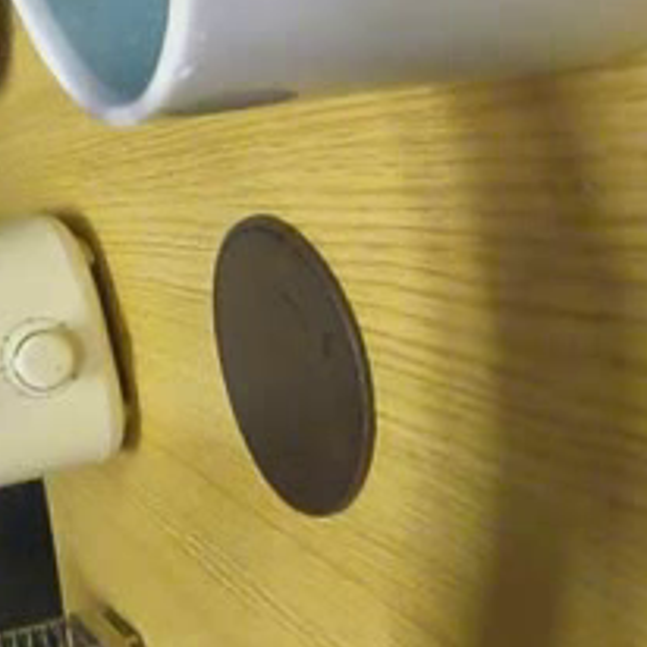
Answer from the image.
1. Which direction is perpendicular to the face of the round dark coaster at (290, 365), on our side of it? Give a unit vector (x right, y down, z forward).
(-0.84, 0.24, -0.49)
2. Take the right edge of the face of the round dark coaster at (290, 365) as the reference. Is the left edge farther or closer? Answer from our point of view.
Farther.
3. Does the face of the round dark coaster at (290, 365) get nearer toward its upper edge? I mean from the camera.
Yes.
